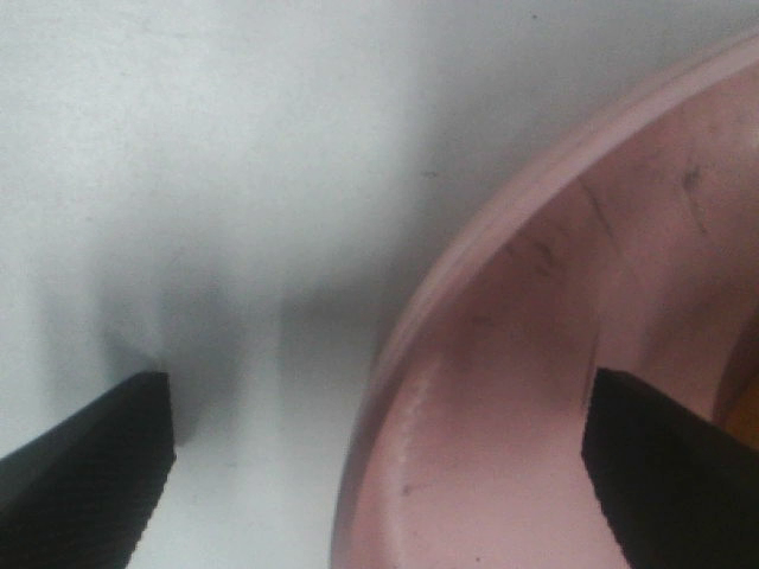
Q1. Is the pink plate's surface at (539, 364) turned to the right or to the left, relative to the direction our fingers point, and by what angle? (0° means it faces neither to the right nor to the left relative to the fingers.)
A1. Right by 6°

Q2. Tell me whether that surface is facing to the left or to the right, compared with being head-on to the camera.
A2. Right

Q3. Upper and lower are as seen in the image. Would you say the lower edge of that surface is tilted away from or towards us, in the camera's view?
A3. Away

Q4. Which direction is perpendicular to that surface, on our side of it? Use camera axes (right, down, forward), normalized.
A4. x=0.13, y=0.39, z=-0.91

